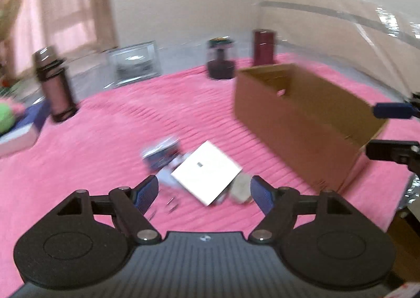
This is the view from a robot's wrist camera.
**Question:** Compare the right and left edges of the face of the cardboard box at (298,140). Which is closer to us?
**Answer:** Right

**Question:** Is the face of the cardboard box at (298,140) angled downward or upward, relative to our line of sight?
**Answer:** Down

